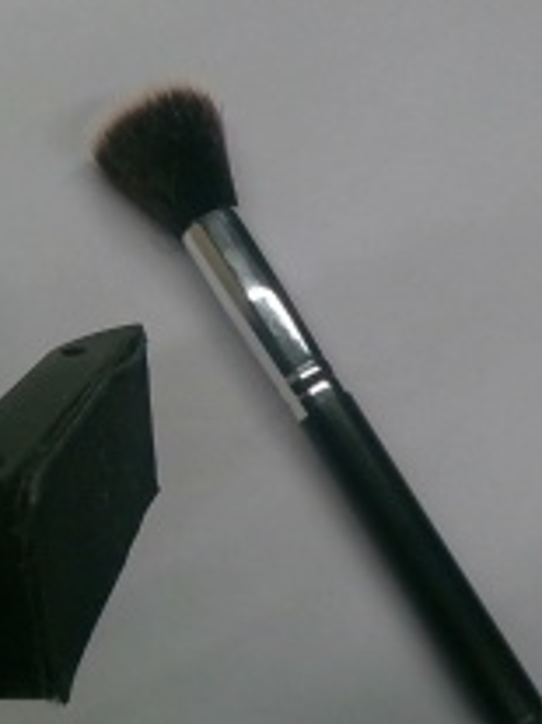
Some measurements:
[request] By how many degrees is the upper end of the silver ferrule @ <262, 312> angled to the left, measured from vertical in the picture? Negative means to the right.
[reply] 32
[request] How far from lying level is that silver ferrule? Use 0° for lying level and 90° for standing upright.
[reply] 2°.
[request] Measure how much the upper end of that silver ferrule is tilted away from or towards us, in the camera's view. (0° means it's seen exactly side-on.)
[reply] 15° away.
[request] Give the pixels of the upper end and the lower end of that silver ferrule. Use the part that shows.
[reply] <202, 216> and <321, 405>
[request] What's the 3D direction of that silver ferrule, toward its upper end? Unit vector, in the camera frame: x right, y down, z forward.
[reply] (-0.52, -0.83, 0.20)
